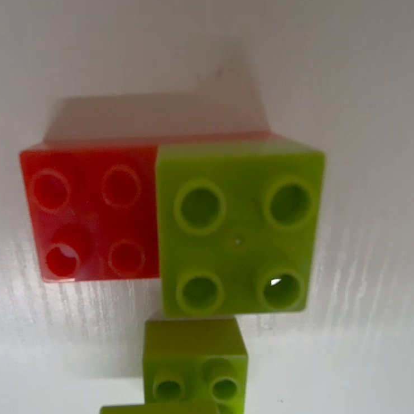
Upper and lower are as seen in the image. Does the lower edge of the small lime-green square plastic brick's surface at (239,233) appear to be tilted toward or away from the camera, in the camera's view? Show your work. Normal (right, down, forward): (0.11, 0.21, -0.97)
Result: away
